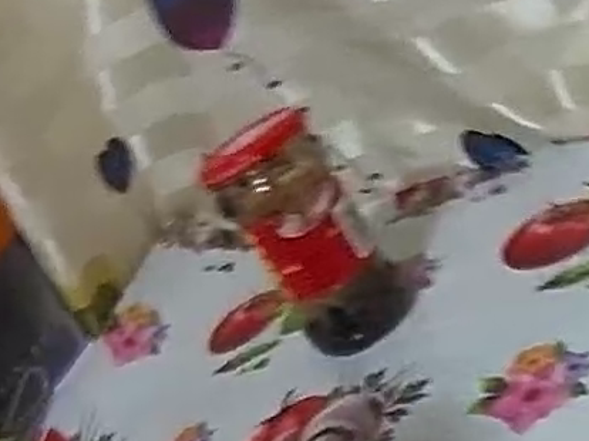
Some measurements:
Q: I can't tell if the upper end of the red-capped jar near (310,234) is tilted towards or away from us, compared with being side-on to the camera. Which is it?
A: towards us
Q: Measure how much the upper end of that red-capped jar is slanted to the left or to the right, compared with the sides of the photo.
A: to the left by 33 degrees
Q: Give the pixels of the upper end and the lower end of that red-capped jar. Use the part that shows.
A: (244,129) and (378,339)
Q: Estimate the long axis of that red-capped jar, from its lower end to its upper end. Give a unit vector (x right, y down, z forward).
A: x=-0.53, y=-0.80, z=-0.29
